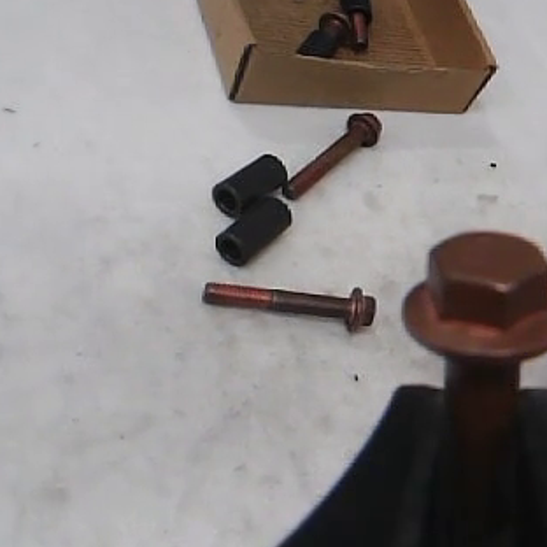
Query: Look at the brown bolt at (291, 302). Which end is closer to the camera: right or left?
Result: The left end
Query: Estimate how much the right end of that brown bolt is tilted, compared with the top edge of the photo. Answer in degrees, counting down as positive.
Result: 7
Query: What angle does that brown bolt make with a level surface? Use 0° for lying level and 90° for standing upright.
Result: 5°
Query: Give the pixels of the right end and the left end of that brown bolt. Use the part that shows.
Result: (375, 313) and (203, 292)
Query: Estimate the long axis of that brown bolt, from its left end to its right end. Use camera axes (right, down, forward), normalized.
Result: [0.98, 0.14, 0.13]
